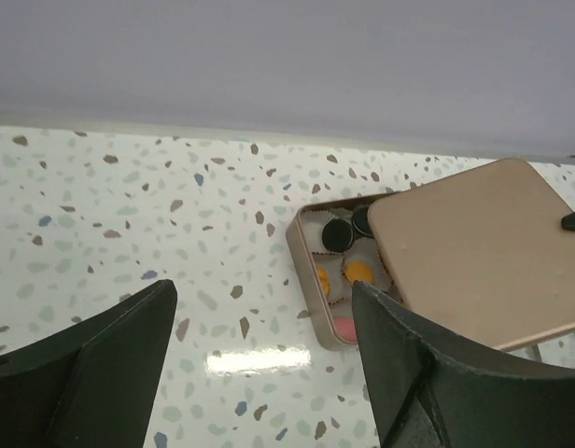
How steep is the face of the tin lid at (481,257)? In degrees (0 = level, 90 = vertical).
25°.

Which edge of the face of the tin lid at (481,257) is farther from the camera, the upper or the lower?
Upper.

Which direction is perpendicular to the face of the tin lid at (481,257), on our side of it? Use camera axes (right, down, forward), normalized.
(-0.18, -0.52, -0.84)

